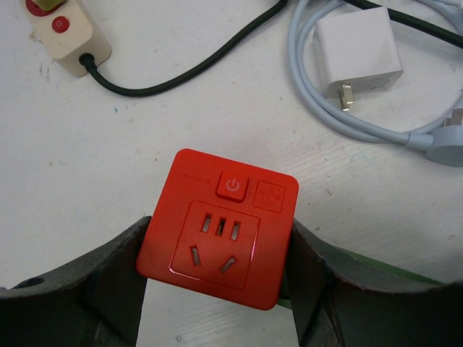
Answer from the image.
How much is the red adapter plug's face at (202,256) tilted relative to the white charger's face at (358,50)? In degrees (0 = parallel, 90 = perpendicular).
14°

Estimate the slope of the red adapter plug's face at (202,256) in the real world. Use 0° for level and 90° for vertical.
12°

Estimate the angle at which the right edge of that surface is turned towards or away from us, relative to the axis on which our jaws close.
0°

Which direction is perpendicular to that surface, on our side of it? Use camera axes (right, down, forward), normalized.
x=0.01, y=-0.34, z=-0.94

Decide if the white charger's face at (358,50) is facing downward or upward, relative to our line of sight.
Up

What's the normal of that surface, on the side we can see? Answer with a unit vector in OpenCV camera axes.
x=-0.16, y=-0.17, z=-0.97

